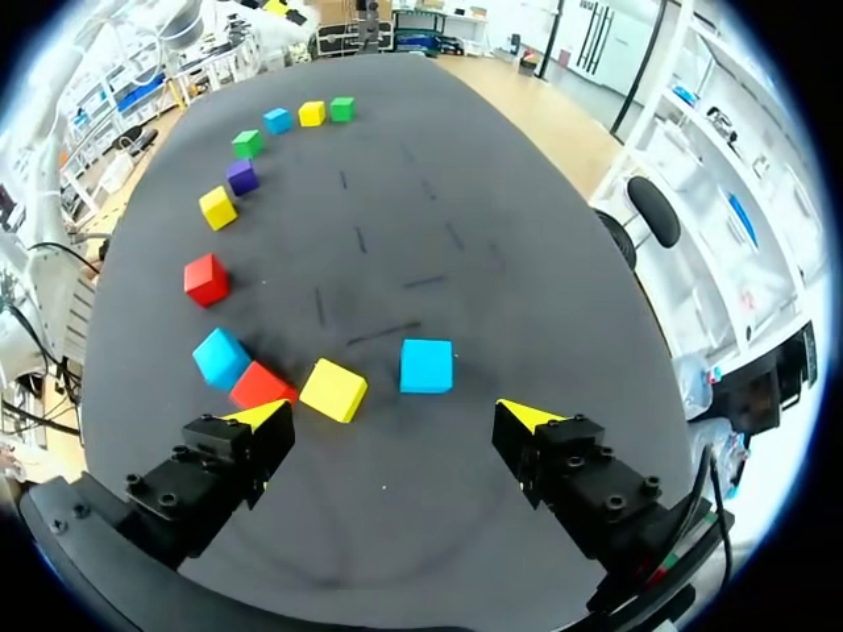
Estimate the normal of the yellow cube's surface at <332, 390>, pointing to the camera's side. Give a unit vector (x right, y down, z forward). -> (0.11, -0.39, -0.92)
